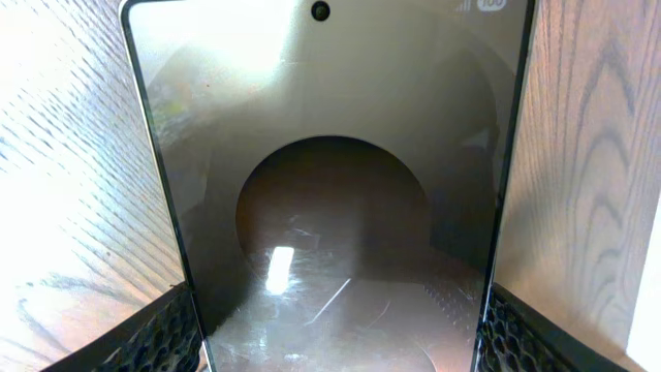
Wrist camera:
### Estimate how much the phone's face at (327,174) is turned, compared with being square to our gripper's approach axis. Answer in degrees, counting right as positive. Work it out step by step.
Normal (right, down, forward): [-0.05, 0.38, -0.92]
Fingers: [0.01, -0.44, 0.90]
Result: -2

